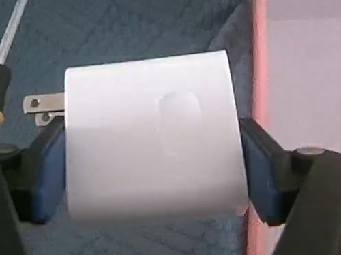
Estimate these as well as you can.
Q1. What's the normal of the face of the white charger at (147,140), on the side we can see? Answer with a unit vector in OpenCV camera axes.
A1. x=-0.04, y=-0.27, z=-0.96

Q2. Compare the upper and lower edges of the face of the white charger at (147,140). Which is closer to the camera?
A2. The lower edge.

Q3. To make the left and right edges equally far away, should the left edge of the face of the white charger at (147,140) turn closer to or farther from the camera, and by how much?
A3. Turn it 5° closer to the camera.

